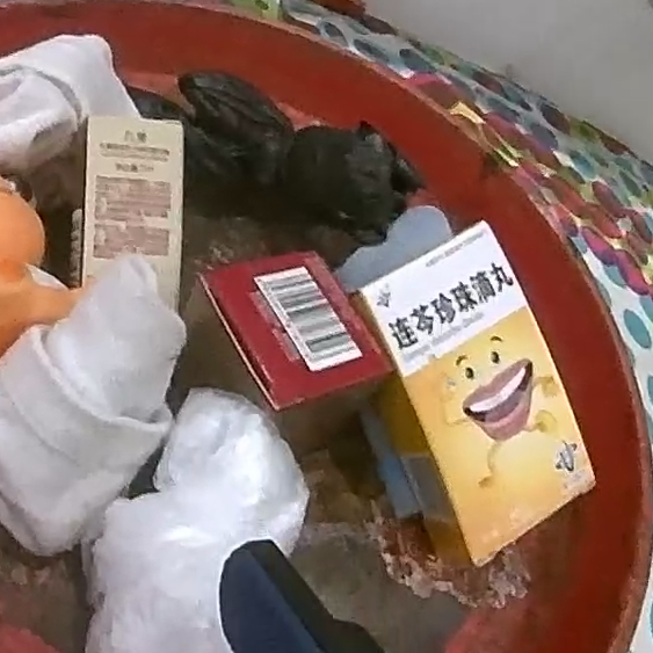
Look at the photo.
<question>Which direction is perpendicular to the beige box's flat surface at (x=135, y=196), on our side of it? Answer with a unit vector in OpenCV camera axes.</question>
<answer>(0.48, 0.06, -0.87)</answer>
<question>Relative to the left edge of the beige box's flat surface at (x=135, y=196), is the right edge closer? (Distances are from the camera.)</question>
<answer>No</answer>
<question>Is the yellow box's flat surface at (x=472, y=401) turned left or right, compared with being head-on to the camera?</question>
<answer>Right</answer>
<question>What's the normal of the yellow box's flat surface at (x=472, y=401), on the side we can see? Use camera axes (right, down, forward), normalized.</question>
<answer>(0.21, -0.19, -0.96)</answer>
